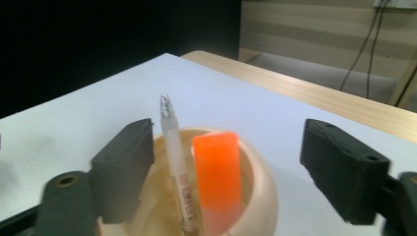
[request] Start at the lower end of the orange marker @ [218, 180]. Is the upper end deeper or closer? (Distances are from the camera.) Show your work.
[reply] Ends: upper [214, 133]; lower [223, 234]
Axis, lower to upper (right, down, forward): [-0.09, -0.96, -0.25]
Result: closer
